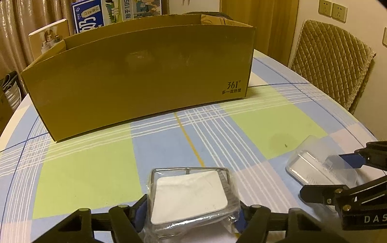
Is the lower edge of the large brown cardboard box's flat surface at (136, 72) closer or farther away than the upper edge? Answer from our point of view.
Farther away
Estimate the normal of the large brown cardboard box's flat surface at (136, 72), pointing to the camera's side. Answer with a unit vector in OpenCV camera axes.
(0.37, 0.58, -0.73)
